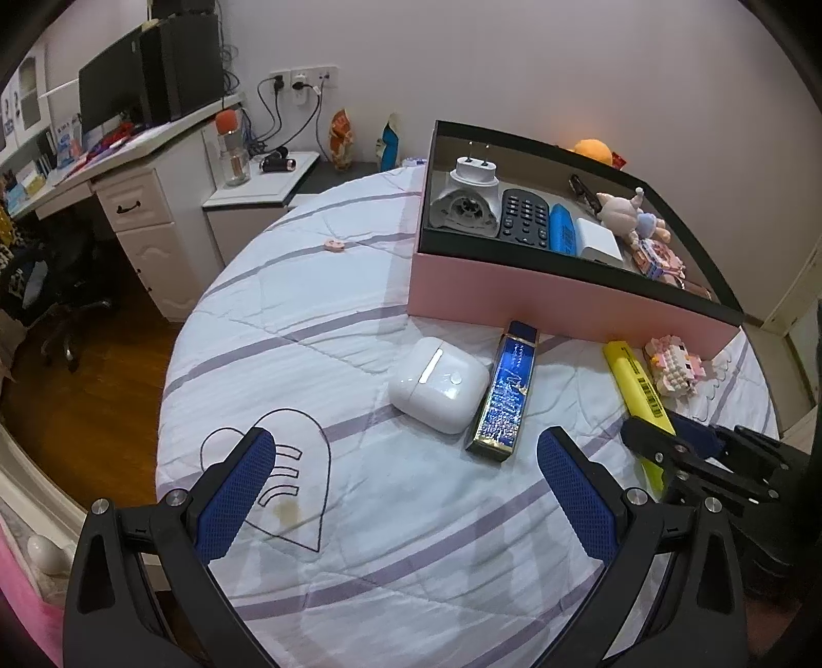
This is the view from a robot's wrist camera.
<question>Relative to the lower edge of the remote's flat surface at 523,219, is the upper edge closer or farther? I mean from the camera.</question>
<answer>farther</answer>
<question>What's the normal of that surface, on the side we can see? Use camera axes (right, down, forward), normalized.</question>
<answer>x=0.06, y=-0.56, z=-0.82</answer>
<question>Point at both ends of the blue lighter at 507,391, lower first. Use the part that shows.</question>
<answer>486,458 and 524,323</answer>
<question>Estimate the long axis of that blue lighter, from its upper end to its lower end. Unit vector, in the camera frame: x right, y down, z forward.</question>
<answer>x=-0.39, y=0.71, z=-0.58</answer>
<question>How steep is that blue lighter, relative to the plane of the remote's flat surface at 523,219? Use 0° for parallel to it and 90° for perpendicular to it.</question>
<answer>3°</answer>
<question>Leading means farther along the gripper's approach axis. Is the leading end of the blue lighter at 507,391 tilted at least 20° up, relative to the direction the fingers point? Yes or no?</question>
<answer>yes</answer>
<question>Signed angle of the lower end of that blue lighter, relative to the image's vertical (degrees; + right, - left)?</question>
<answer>-16</answer>
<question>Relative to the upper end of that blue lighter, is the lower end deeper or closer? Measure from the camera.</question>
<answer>closer</answer>
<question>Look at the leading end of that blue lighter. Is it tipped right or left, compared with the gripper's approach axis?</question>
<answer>right</answer>
